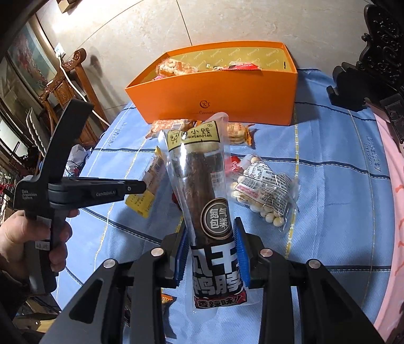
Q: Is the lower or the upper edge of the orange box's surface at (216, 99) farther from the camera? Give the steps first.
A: Normal (right, down, forward): x=-0.26, y=0.86, z=-0.44
Result: The lower edge.
